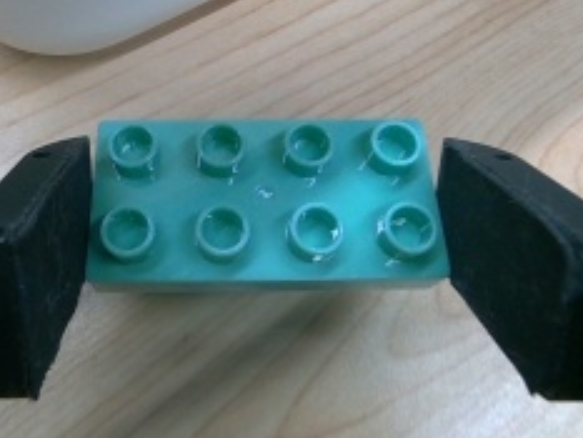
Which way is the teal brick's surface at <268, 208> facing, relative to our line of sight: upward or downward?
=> Upward.
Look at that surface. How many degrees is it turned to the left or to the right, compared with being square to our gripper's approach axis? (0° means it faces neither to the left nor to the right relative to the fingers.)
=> 1° to the right.
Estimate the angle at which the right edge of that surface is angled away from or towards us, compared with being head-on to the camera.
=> 7° away from us.
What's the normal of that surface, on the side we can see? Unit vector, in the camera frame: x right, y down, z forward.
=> (0.15, -0.32, -0.94)
